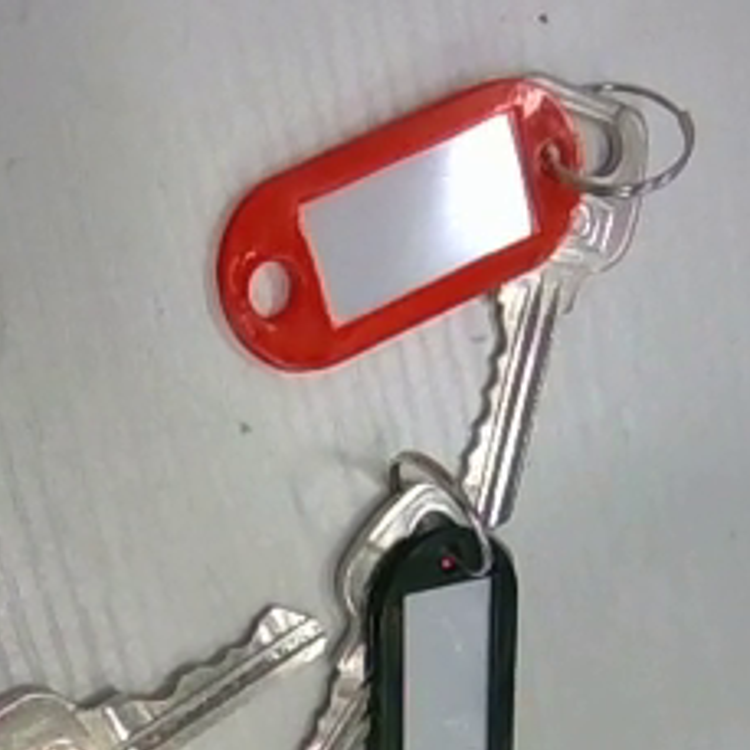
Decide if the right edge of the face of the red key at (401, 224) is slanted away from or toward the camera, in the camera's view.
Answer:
away
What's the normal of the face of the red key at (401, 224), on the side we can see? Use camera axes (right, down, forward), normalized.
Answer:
[0.52, 0.02, -0.85]
